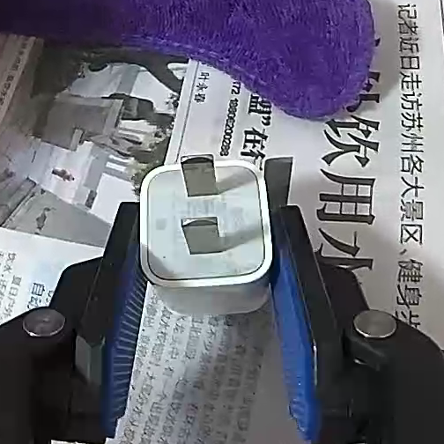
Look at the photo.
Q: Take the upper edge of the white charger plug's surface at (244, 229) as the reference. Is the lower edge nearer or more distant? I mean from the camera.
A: Nearer.
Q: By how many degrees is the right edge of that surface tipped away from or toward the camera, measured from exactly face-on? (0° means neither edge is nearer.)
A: 1° toward.
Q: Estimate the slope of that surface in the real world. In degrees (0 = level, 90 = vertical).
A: 8°.
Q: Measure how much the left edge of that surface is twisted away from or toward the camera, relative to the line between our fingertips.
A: 4° away.
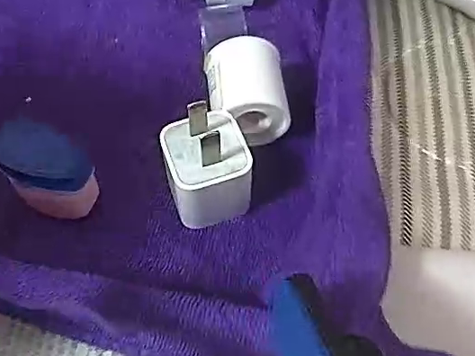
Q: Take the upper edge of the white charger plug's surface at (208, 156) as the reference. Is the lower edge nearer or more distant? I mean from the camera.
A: Nearer.
